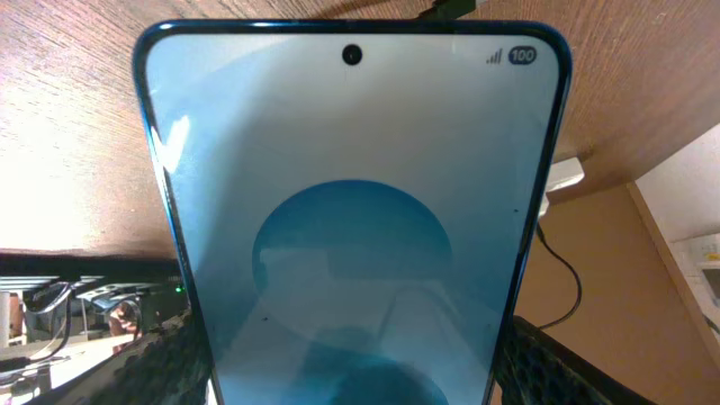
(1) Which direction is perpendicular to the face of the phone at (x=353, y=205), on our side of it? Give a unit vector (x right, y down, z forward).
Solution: (-0.02, 0.44, -0.90)
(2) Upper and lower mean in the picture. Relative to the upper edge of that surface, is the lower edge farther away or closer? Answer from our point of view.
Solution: Farther away
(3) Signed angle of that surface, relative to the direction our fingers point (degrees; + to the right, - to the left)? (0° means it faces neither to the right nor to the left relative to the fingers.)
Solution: -1
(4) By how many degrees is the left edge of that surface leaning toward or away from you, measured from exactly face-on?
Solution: Away by 2 degrees
